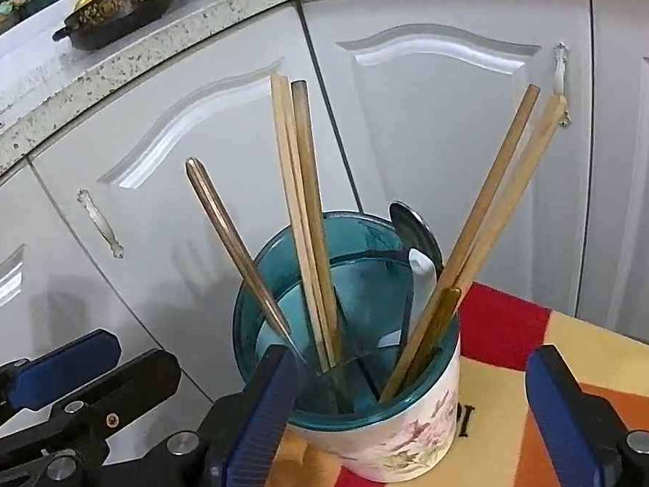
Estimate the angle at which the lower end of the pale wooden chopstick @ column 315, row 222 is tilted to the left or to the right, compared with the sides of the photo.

Right by 8°.

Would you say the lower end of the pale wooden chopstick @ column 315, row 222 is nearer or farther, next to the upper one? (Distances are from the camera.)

Farther.

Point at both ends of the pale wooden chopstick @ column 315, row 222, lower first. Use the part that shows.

column 337, row 363 and column 298, row 80

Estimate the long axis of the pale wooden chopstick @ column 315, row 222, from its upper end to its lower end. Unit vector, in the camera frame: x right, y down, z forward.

(0.14, 0.97, 0.18)

